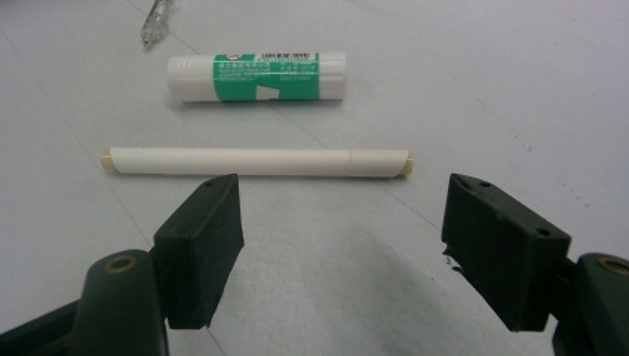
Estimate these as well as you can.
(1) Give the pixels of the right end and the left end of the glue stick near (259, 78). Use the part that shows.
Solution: (345, 76) and (167, 80)
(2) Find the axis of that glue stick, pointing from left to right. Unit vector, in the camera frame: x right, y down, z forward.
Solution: x=1.00, y=-0.01, z=-0.04
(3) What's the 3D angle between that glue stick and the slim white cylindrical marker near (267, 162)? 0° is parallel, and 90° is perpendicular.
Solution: 1 deg.
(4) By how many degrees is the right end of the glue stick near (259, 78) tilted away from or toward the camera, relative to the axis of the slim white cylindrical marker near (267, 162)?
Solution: 1 deg away from the camera.
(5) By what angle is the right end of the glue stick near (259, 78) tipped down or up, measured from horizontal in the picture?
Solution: 1 deg up.
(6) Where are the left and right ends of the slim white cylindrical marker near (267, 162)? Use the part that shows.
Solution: (101, 161) and (413, 164)
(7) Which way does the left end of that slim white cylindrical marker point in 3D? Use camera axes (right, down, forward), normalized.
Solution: x=-1.00, y=-0.01, z=0.04
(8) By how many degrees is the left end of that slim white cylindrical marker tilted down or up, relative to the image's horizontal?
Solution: 1 deg up.
